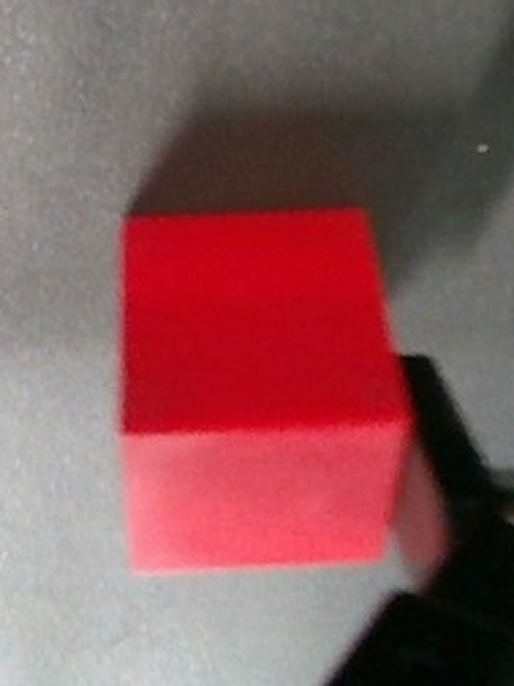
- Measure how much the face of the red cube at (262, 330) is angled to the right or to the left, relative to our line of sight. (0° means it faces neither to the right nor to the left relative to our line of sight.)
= 3 deg to the right
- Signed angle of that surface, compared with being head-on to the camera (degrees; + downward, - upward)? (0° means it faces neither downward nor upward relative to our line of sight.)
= -40
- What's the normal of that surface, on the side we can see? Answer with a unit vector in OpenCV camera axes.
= (0.04, -0.63, -0.77)
